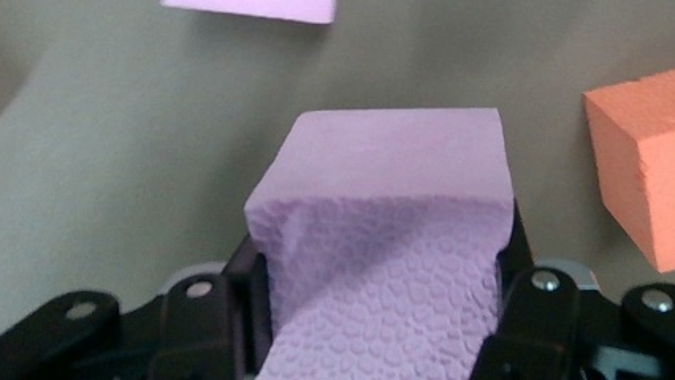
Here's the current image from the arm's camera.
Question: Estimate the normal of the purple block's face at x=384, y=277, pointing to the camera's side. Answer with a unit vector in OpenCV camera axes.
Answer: (-0.23, 0.25, -0.94)

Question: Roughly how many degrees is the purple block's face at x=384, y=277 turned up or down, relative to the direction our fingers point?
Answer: 9° up.

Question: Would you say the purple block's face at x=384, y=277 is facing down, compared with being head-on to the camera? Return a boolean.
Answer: True

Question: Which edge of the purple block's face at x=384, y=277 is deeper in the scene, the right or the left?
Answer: Left.

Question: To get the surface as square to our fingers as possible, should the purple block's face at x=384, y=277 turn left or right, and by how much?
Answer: Turn it 5° right.

